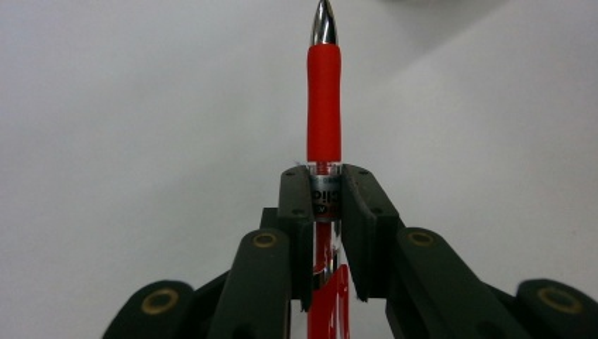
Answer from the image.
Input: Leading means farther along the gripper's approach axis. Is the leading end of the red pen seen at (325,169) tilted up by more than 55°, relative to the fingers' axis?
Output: Yes.
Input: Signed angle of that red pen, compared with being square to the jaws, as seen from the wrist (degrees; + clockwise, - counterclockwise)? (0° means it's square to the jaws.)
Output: -2
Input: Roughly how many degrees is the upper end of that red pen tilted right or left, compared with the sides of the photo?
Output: Left by 2°.
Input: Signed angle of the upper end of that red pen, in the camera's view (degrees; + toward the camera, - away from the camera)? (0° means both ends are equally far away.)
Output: 0
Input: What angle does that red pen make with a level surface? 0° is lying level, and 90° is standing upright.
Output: 13°.
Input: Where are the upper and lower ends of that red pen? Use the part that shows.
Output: (320,0) and (330,338)
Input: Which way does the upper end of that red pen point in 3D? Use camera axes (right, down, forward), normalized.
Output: [-0.03, -1.00, 0.00]
